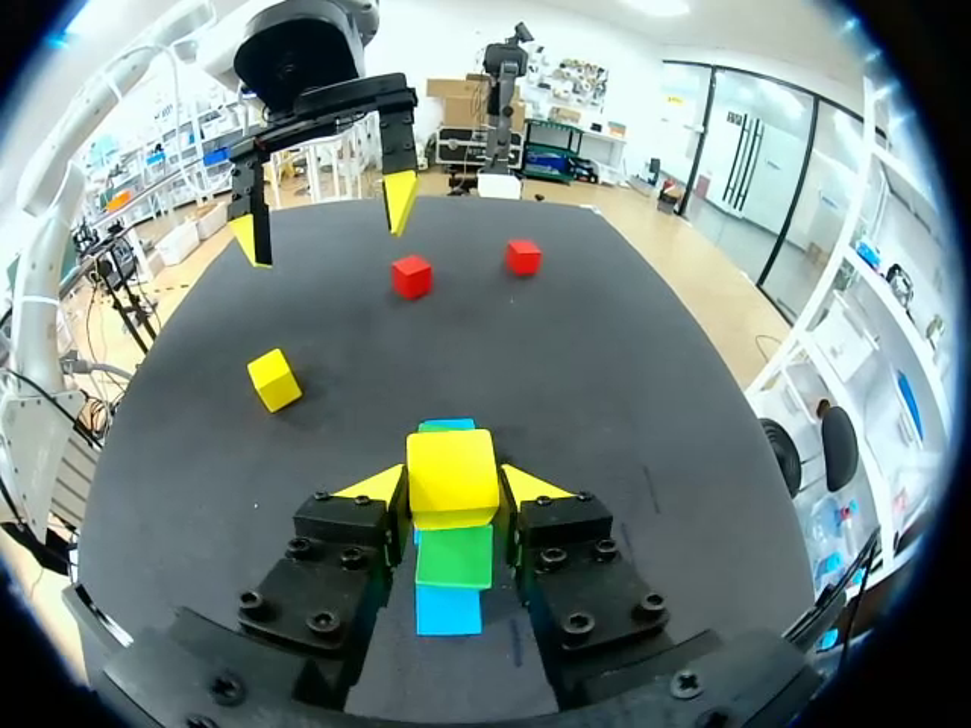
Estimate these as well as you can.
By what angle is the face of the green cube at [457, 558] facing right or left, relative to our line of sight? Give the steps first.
Normal (right, down, forward): [0.11, -0.67, -0.73]
Result: right by 3 degrees

